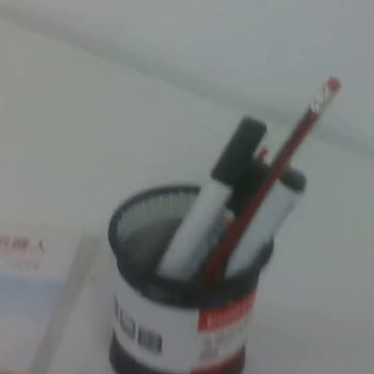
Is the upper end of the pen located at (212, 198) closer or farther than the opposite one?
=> closer
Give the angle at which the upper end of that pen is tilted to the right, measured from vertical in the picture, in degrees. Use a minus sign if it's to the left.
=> 30
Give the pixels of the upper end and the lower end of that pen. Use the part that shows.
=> (256, 119) and (166, 278)
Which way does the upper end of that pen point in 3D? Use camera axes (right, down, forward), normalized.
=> x=0.48, y=-0.86, z=-0.17
